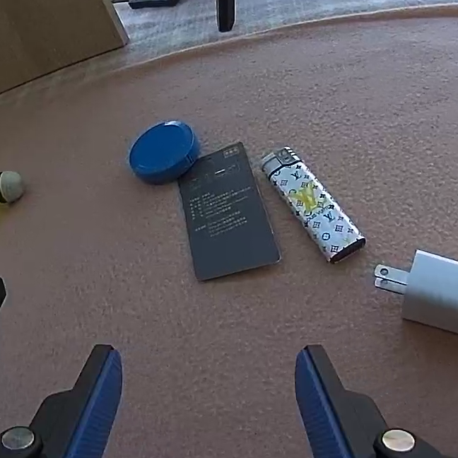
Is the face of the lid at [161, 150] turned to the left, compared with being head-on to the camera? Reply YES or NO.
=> YES
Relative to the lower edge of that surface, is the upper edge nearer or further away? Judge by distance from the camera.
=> Further away
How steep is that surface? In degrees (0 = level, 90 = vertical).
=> 2 deg
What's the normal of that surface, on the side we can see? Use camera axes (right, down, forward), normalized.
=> x=-0.30, y=-0.47, z=-0.83
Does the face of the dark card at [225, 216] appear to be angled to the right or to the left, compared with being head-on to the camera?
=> Left
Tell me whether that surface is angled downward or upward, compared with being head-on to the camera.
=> Up
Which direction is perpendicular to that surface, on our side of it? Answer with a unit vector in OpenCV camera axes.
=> x=-0.34, y=-0.51, z=-0.79
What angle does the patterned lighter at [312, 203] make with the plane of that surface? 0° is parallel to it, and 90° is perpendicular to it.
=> 1 deg
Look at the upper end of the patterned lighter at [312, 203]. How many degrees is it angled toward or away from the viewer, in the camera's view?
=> 34 deg away
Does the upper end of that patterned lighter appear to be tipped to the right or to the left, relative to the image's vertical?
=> Left
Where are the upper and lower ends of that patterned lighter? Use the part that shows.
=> [271, 151] and [351, 255]
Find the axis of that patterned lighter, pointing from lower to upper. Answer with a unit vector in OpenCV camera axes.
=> x=-0.40, y=-0.70, z=0.59
